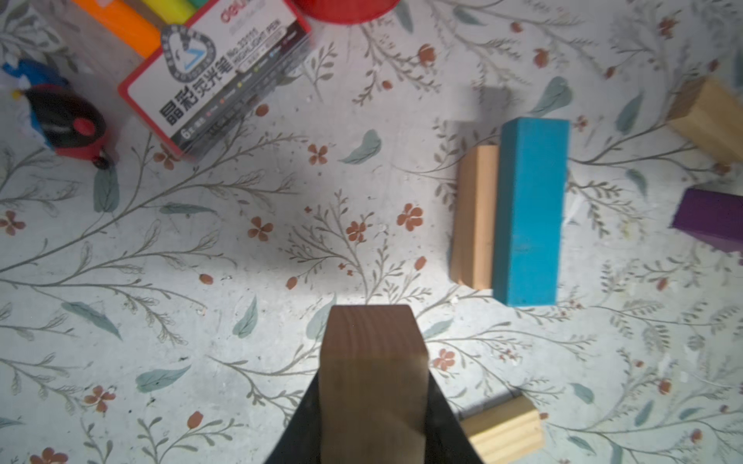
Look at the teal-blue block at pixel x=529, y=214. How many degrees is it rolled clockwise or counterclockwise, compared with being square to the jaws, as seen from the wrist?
3° clockwise.

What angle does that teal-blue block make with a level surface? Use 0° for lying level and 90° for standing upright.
0°.

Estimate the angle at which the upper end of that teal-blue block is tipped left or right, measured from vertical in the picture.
5° right.

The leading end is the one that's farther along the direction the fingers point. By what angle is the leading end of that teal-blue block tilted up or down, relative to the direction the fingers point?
69° up.

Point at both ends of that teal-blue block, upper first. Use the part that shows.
x=539, y=115 and x=520, y=307

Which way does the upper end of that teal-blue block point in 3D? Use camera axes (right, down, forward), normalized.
[0.05, -0.99, -0.09]

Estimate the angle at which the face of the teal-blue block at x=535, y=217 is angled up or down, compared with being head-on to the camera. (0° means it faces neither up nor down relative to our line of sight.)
3° down.

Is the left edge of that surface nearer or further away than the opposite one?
Nearer.

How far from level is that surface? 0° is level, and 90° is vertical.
1°.

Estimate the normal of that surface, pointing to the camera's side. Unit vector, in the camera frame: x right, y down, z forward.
[0.13, 0.09, -0.99]

